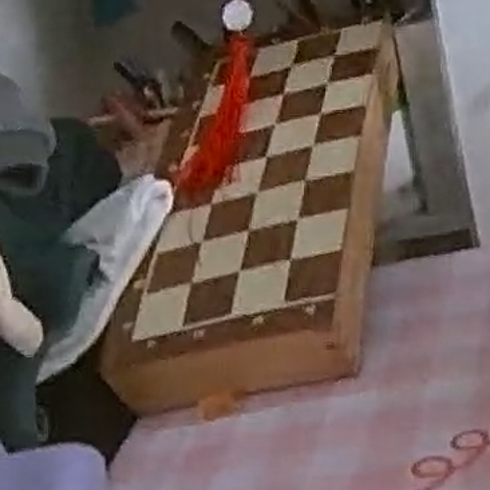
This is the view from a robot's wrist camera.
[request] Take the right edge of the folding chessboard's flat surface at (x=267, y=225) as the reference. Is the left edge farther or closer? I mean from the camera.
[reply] Farther.
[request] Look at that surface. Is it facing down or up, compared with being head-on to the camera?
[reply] Up.
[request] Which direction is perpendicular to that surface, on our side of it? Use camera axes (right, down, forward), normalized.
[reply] x=-0.39, y=-0.66, z=-0.64
